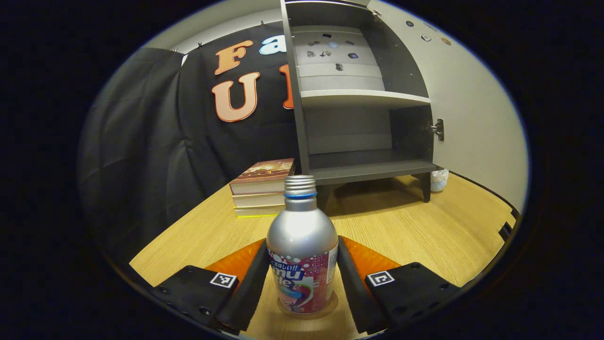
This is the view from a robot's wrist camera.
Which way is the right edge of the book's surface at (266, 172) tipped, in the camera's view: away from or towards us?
towards
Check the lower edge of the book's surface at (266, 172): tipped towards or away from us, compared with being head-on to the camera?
towards
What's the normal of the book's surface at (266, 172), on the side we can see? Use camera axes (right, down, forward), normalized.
(-0.14, -0.94, -0.31)
